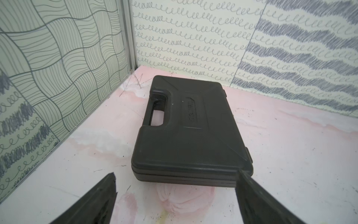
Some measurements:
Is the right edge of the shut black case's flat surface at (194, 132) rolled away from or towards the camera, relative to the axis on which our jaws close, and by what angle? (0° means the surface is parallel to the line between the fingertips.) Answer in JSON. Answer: {"direction": "away", "degrees": 7}
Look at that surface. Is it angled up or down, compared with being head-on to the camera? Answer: up
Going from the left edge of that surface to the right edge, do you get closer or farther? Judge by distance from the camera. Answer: farther
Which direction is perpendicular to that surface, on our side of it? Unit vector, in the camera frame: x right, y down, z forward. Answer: [0.13, -0.70, -0.71]
